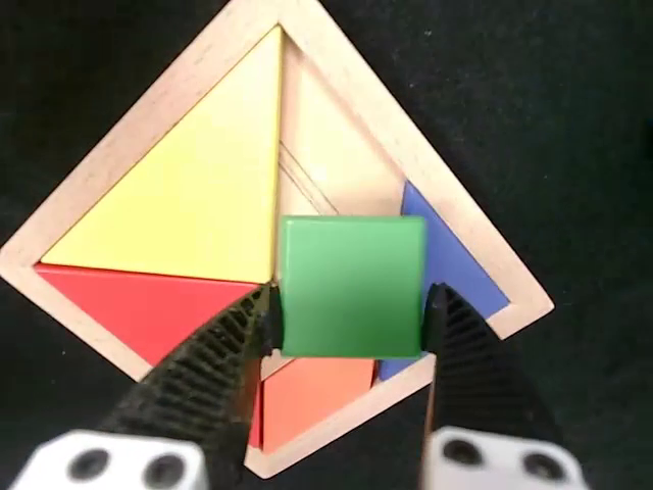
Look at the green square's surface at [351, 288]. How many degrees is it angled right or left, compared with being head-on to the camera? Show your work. Normal (right, down, forward): [-0.07, 0.20, -0.98]
Result: left by 1°
